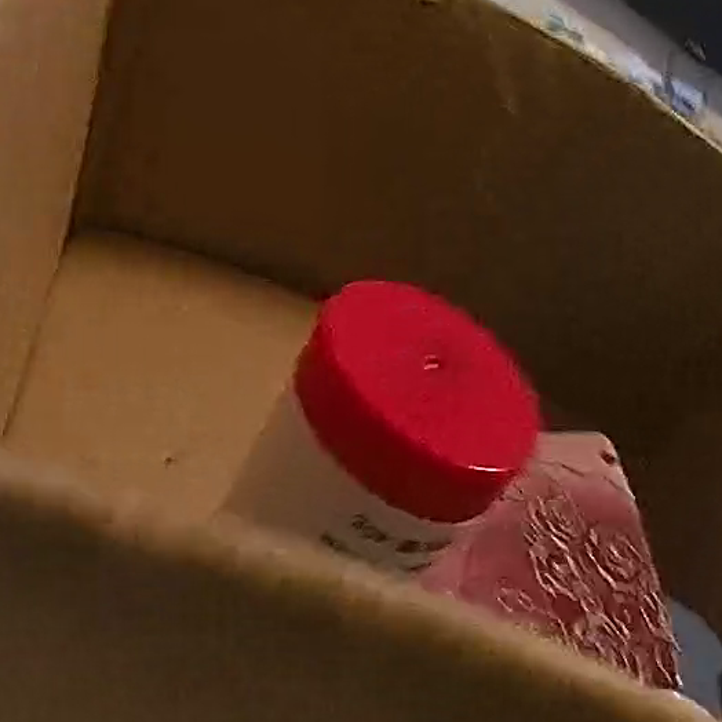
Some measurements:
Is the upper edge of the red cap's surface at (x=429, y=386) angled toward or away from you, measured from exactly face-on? Away.
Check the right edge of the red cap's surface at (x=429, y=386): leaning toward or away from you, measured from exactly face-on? Away.
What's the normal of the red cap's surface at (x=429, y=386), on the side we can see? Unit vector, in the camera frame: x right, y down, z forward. x=0.43, y=-0.64, z=-0.63
